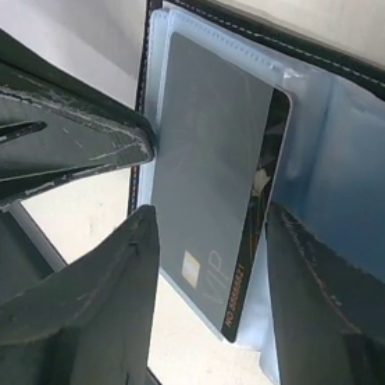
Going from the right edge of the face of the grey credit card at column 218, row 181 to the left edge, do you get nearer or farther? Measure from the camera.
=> farther
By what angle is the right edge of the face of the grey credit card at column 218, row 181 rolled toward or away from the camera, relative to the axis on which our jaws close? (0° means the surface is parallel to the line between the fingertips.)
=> 49 deg toward
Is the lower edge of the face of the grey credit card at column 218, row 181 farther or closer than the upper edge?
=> farther
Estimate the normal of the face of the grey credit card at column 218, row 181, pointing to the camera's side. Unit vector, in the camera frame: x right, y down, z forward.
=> (-0.79, 0.22, -0.58)
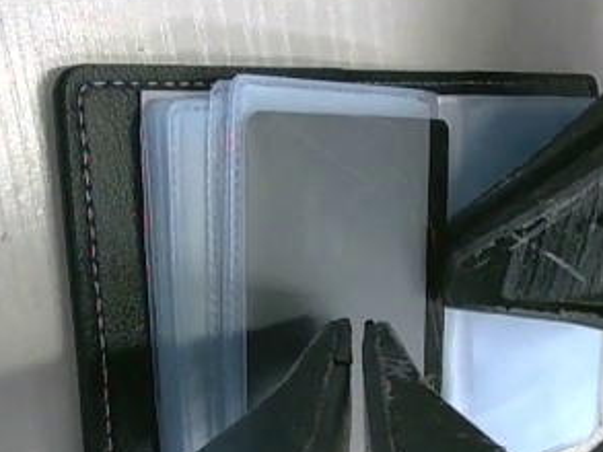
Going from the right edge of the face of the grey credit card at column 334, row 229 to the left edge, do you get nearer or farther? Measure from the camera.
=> nearer
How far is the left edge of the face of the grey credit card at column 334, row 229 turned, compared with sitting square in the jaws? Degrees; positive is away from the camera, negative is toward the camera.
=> -45
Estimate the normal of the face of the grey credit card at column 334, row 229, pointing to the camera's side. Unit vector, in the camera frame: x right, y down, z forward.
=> (0.64, 0.14, -0.75)
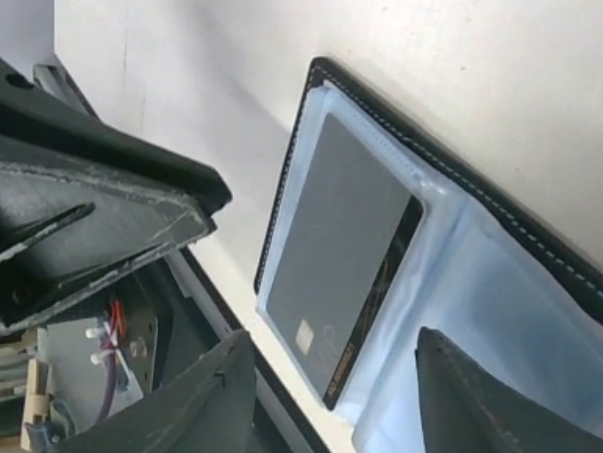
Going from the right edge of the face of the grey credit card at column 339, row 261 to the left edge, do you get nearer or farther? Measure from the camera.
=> farther
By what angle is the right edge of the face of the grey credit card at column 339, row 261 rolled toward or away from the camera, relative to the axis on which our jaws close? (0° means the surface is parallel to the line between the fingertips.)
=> 55 deg toward
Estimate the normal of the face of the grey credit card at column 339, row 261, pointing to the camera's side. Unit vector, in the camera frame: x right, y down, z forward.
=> (-0.86, 0.06, -0.51)
